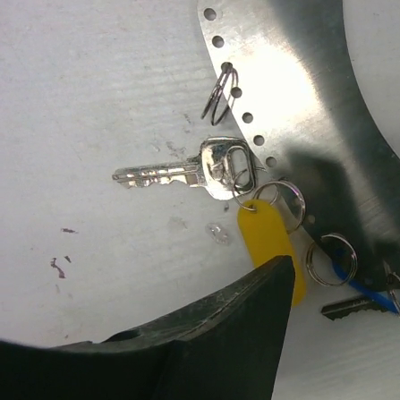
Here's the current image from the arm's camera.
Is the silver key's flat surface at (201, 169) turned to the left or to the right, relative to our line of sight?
left
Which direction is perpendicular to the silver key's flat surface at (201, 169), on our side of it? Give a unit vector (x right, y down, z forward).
(-0.20, 0.16, -0.97)
